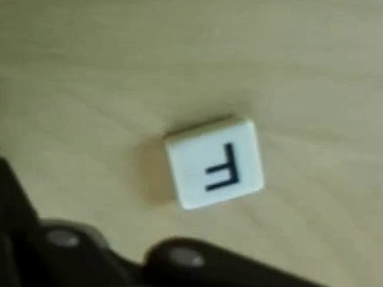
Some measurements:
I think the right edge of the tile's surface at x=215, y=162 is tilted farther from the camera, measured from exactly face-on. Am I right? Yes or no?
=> yes
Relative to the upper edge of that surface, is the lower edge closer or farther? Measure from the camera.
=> farther
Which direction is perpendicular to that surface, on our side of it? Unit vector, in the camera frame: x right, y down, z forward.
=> x=0.31, y=0.42, z=-0.85
